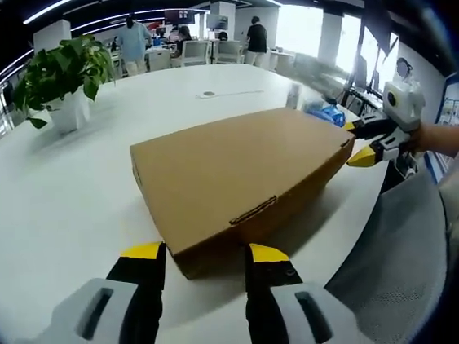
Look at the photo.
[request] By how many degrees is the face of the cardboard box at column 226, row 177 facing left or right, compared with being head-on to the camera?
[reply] 1 degree left.
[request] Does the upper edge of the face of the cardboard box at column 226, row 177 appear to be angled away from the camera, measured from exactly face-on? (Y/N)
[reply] Y
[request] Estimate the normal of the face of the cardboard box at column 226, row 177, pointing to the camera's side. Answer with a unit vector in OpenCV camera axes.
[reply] (0.00, -0.78, -0.62)
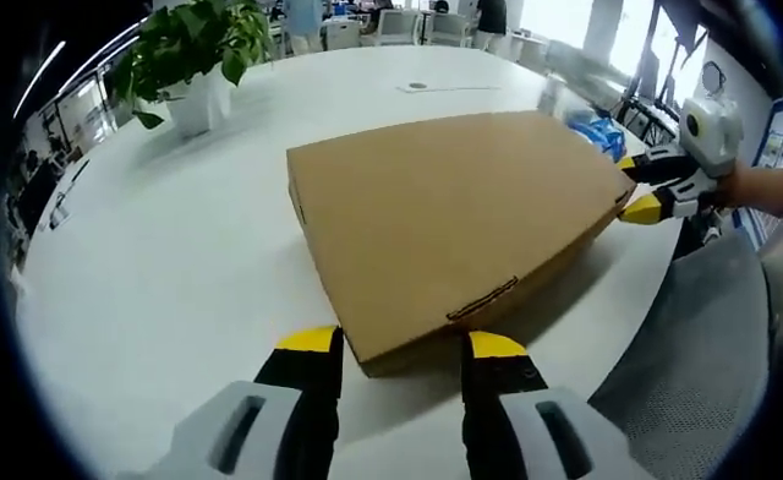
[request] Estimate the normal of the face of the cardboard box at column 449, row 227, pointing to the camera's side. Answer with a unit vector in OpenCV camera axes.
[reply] (0.02, -0.60, -0.80)
